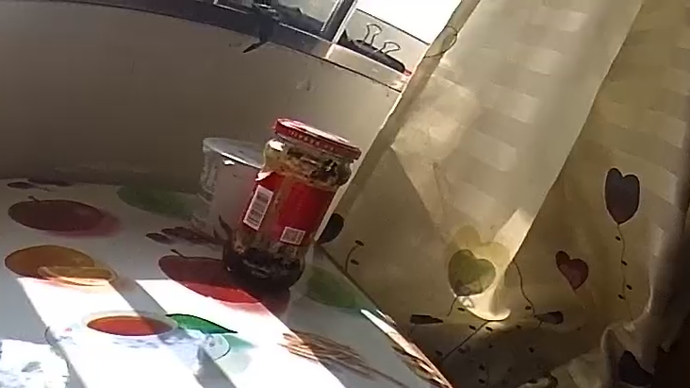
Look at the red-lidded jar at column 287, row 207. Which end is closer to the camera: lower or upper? Upper.
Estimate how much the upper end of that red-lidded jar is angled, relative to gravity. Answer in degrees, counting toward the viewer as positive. -1
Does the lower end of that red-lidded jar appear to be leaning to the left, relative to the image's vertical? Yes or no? Yes.
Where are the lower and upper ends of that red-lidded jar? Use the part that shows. column 255, row 287 and column 321, row 128
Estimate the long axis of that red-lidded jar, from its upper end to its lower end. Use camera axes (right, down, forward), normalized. [-0.39, 0.91, 0.17]
